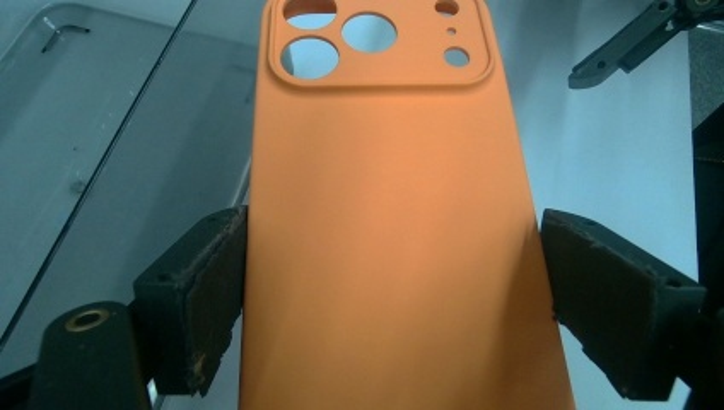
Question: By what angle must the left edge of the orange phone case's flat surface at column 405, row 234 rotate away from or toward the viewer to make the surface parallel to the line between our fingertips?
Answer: turn it 3° away from the viewer

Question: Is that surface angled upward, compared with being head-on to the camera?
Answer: yes

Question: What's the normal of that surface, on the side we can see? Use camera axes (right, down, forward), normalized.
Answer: (0.05, -0.28, -0.96)

